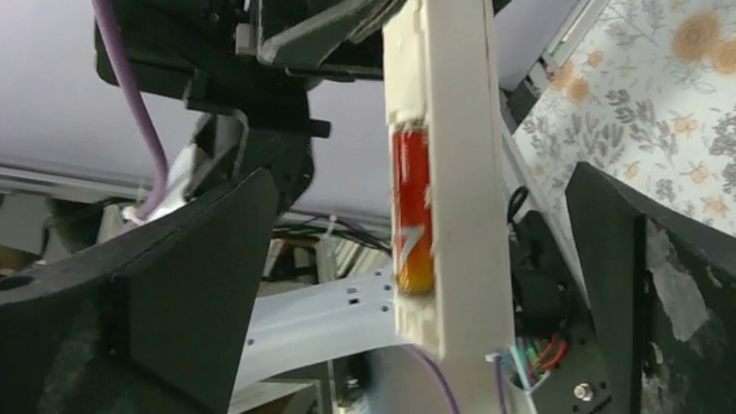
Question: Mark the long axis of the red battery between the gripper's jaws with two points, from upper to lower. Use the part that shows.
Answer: x=408, y=123 and x=416, y=295

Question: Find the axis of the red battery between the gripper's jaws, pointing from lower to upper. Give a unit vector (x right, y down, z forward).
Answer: [-0.05, -1.00, 0.03]

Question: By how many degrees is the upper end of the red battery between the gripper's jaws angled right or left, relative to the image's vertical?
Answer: 3 deg left

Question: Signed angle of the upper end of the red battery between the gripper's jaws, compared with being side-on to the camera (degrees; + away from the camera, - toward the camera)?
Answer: 1

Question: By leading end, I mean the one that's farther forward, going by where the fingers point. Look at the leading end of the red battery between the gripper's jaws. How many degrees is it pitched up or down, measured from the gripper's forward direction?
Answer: 29 deg up

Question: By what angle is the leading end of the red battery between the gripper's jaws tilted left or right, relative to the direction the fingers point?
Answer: 3 deg left

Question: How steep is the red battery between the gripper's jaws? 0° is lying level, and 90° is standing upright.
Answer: 11 deg

